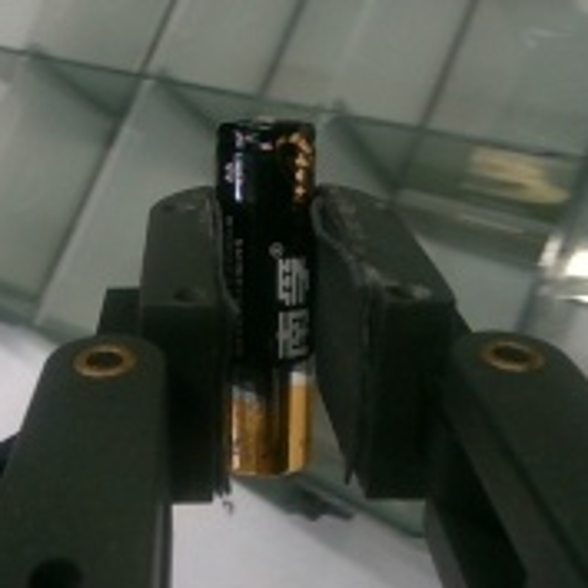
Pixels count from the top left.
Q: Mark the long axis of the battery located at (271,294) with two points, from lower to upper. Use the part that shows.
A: (274,473) and (267,117)
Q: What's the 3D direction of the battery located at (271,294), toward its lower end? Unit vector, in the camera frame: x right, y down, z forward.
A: x=0.01, y=0.98, z=0.20
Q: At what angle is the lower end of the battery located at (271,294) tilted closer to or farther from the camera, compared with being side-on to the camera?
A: 12° farther
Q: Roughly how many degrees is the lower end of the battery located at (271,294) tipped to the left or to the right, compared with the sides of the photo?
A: 1° right
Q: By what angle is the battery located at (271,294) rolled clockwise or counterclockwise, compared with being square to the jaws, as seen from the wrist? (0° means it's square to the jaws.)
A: 2° CCW
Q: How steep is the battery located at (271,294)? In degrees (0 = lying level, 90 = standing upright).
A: 25°
